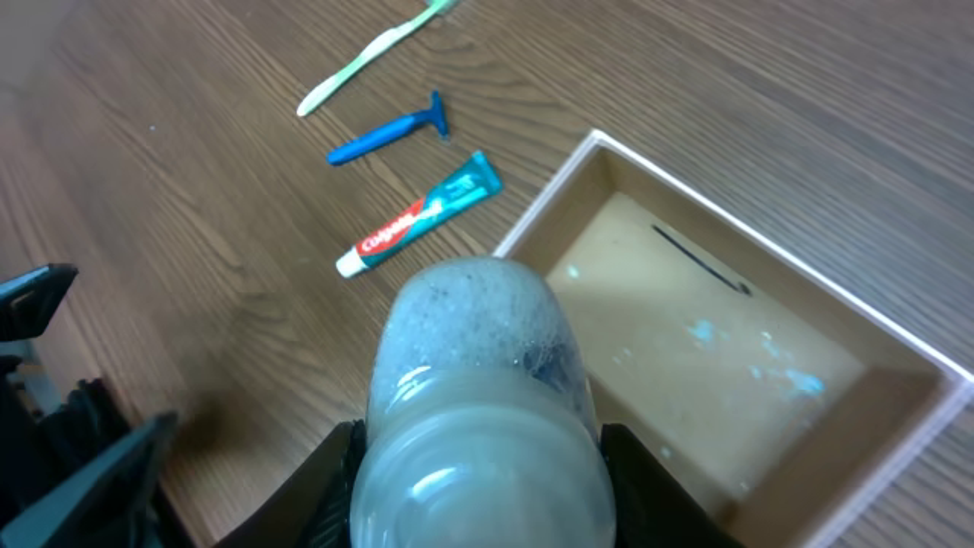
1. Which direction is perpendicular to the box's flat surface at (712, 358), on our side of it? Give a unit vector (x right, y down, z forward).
(-0.36, -0.13, -0.93)
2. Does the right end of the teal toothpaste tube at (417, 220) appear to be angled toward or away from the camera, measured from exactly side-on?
Toward
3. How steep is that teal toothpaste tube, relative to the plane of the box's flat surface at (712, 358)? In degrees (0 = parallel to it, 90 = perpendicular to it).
6°
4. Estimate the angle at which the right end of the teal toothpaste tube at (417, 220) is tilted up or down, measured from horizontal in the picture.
Up by 34°
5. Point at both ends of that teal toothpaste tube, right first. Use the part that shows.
(493, 169) and (339, 272)
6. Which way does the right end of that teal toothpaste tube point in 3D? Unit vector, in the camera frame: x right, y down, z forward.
(0.84, -0.53, -0.14)
